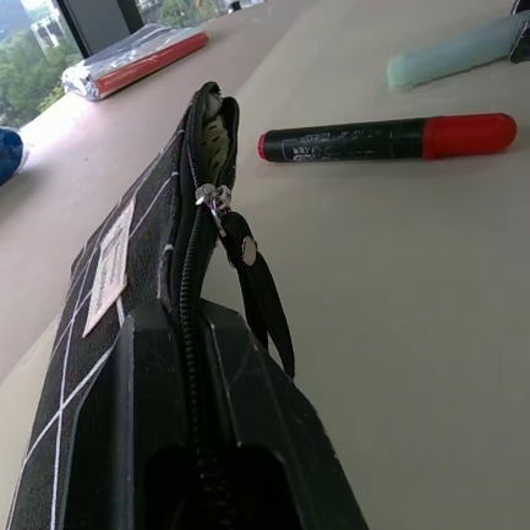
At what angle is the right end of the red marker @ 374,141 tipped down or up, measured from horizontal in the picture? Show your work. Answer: Ends: right 516,132; left 258,149
Result: 4° up
